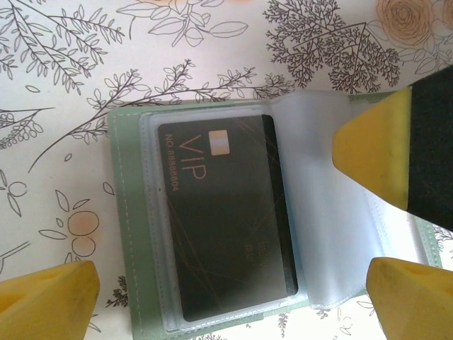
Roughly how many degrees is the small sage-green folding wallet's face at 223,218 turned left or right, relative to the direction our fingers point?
12 degrees right.
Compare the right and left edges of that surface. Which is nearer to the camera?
The left edge.
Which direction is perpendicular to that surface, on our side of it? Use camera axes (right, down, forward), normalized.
x=0.16, y=-0.09, z=-0.98
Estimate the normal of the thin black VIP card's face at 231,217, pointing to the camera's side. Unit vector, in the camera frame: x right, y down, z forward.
x=0.19, y=-0.10, z=-0.98
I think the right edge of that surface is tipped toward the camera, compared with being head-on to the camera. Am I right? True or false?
False.
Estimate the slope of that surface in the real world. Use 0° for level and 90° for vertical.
1 degree.
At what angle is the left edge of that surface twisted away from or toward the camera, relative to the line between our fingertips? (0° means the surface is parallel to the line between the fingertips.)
12 degrees toward the camera.
